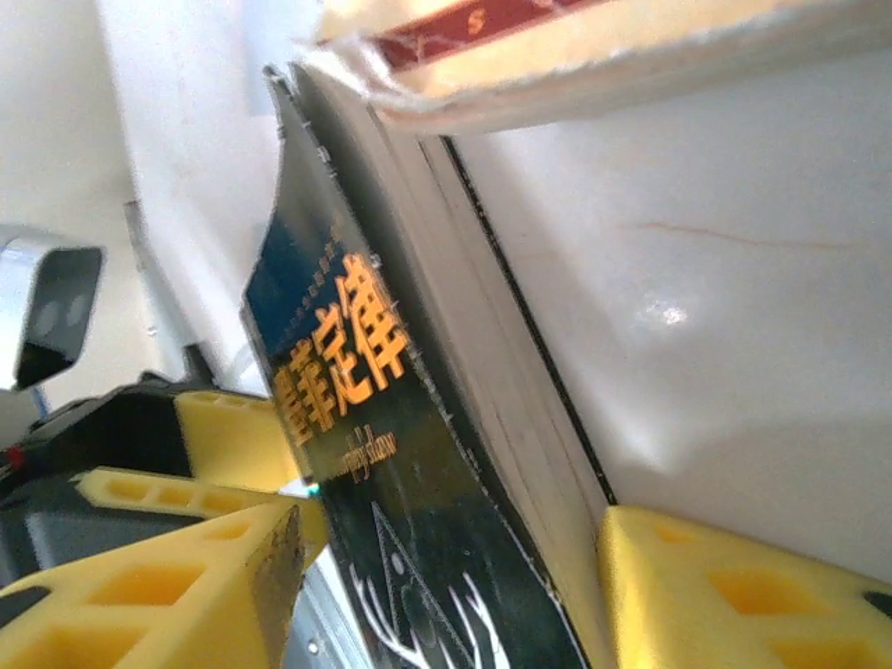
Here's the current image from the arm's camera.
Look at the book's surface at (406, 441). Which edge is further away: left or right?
the left edge
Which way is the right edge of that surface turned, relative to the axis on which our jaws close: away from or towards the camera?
towards the camera
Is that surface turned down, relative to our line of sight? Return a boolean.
true
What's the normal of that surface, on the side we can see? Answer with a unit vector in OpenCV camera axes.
[-0.80, 0.27, -0.54]
